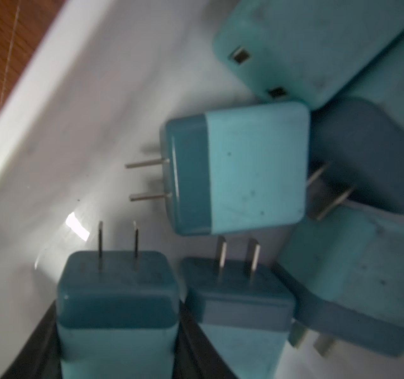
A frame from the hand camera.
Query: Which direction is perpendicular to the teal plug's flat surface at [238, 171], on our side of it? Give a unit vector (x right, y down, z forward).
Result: [0.28, 0.16, -0.94]
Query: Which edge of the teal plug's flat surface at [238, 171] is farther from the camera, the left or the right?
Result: Right.
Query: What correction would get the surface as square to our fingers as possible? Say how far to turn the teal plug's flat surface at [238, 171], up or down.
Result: Turn it down by 17°.
